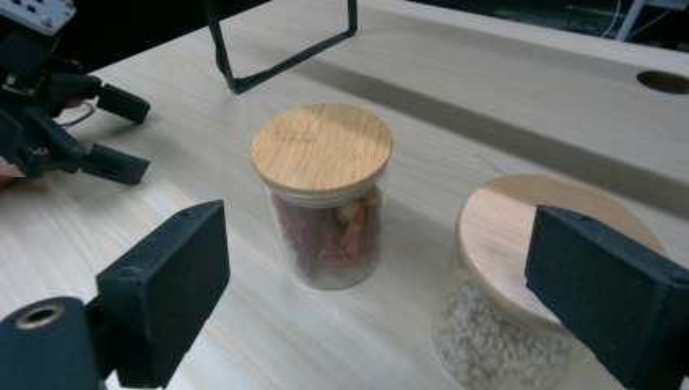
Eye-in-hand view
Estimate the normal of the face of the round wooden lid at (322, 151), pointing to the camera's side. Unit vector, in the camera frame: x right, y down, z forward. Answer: [-0.04, -0.71, -0.71]
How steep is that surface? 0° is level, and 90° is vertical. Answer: 0°
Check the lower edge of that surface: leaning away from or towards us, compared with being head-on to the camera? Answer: towards
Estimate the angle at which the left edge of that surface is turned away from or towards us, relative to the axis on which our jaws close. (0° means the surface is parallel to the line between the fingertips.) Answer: 3° away
